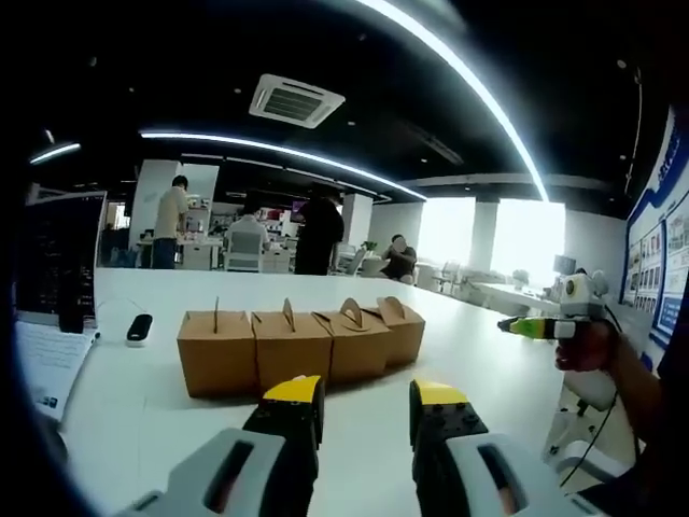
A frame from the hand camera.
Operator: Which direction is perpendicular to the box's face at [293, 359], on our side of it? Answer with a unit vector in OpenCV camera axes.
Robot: (0.43, 0.12, -0.90)
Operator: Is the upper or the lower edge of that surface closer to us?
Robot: the upper edge
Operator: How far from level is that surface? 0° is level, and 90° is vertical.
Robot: 90 degrees
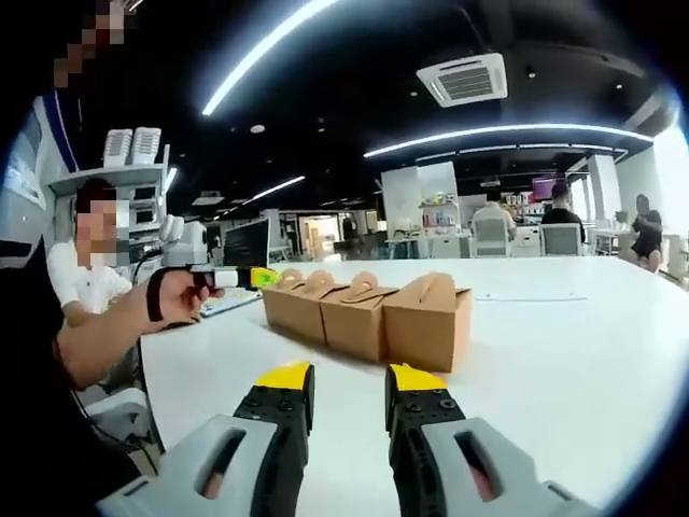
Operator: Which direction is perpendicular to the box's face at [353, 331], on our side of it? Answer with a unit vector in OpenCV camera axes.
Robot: (-0.65, 0.17, -0.74)
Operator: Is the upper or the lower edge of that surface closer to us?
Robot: the upper edge
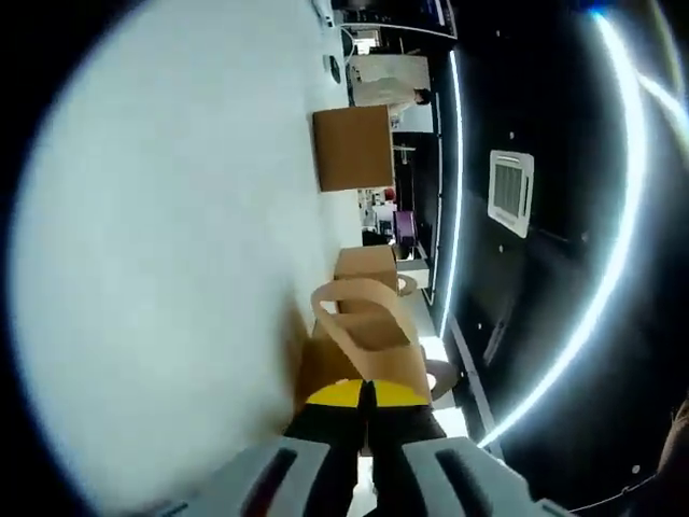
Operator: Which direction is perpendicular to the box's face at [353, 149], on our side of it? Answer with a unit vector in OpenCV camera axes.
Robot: (-0.09, 0.45, -0.89)
